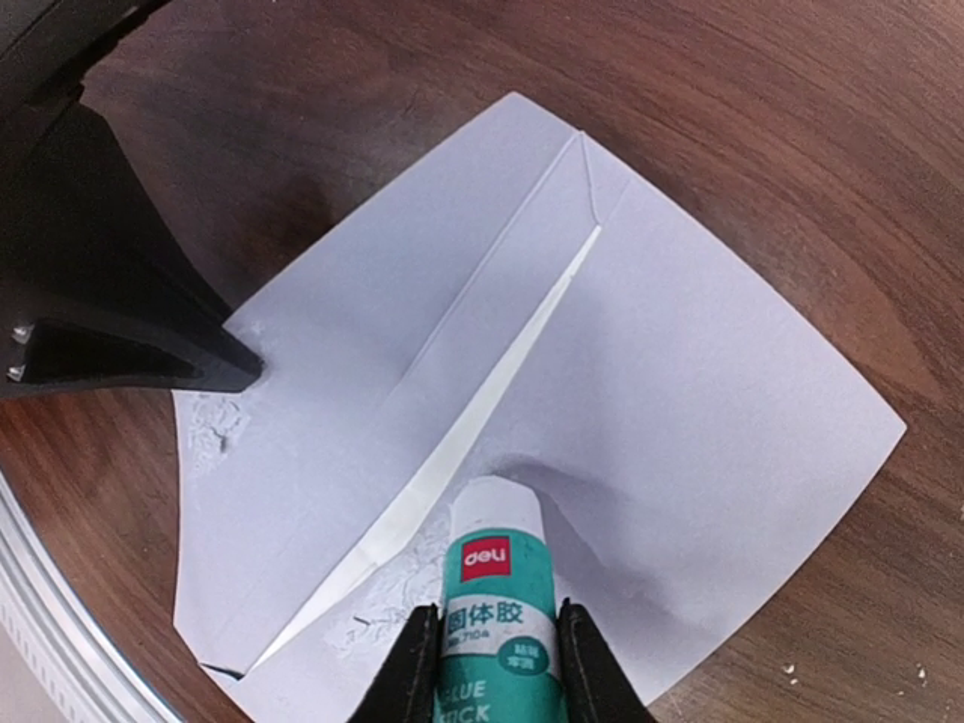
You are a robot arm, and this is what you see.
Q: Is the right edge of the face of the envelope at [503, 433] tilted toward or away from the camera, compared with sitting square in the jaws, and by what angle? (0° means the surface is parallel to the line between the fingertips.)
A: 13° toward
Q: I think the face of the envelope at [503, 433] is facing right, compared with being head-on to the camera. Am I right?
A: No
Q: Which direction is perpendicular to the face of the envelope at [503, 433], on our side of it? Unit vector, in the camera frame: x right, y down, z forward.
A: (-0.25, -0.01, -0.97)
